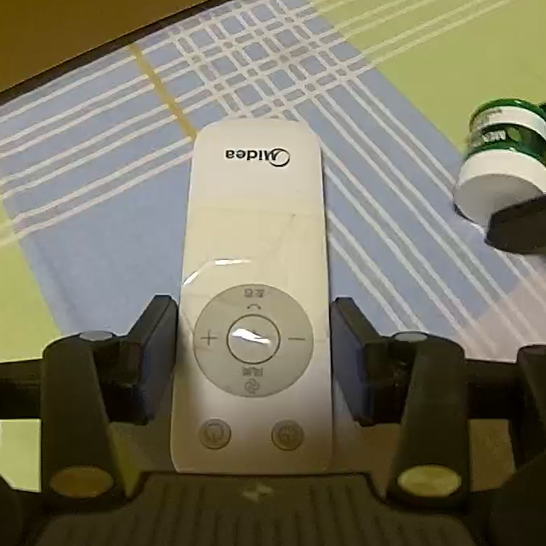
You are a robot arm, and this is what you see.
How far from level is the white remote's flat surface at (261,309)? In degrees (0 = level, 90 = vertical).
2 degrees
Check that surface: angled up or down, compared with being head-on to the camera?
Up
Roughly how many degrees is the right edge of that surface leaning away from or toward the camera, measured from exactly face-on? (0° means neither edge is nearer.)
Away by 1 degree
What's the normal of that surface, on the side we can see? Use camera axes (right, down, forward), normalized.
x=0.03, y=-0.42, z=-0.90
